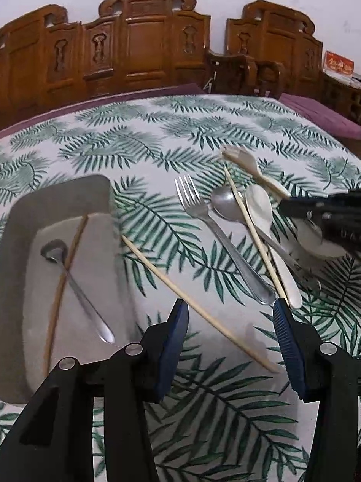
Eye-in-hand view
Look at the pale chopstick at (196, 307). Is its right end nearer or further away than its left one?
nearer
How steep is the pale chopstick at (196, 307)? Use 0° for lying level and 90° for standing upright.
1°
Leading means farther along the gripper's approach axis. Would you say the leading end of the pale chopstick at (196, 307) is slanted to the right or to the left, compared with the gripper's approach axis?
left
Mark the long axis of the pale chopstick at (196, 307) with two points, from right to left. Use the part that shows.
(277, 371) and (120, 235)
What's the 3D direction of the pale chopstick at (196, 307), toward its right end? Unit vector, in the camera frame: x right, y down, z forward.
x=0.69, y=0.56, z=-0.46
